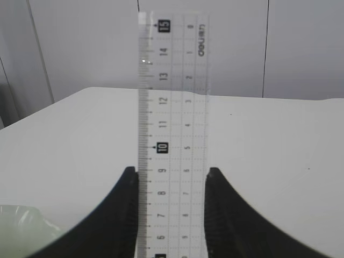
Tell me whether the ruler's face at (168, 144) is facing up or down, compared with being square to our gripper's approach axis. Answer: up
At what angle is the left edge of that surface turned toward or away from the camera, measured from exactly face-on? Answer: toward by 2 deg
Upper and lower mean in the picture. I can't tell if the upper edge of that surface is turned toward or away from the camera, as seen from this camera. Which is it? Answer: toward
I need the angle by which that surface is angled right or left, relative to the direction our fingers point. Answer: right by 1 deg
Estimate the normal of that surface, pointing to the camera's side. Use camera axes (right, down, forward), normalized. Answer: [0.04, 0.16, -0.99]
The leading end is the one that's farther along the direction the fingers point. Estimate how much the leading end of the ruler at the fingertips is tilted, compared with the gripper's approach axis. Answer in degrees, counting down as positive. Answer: -72
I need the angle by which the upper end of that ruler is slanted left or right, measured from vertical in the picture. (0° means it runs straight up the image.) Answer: 0 deg
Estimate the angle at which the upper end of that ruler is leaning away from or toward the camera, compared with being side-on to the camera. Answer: toward by 12 deg
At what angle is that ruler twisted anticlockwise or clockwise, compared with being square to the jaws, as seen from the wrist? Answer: 0 deg
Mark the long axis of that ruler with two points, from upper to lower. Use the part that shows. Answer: (172, 12) and (172, 257)
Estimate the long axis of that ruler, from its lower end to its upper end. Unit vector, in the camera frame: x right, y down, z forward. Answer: [0.00, -0.99, -0.16]
